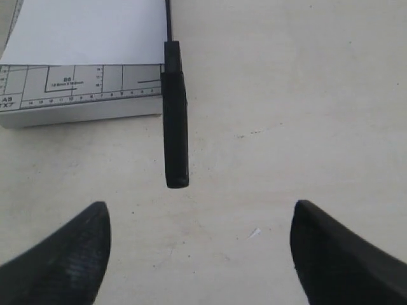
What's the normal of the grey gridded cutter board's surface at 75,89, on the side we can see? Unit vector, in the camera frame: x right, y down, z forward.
[-0.06, -0.39, -0.92]

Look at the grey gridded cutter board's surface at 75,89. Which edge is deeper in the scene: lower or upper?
The upper edge

